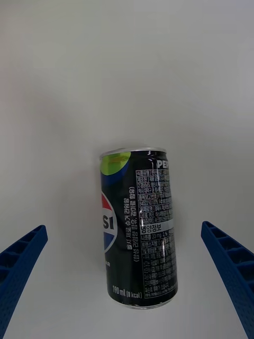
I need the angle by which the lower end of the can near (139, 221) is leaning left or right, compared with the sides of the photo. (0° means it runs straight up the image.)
5° right.
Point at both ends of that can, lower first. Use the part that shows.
(147, 308) and (133, 147)
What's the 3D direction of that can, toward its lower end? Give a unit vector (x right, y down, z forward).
[0.09, 0.99, -0.08]
